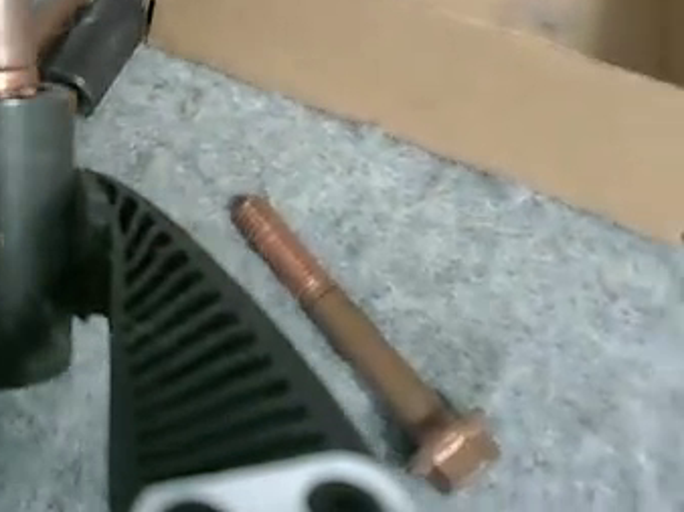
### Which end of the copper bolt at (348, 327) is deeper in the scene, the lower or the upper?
Upper.

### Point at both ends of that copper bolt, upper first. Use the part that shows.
(238, 198) and (475, 476)

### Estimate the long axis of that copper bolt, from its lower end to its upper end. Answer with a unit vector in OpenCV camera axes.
(-0.64, -0.73, 0.24)

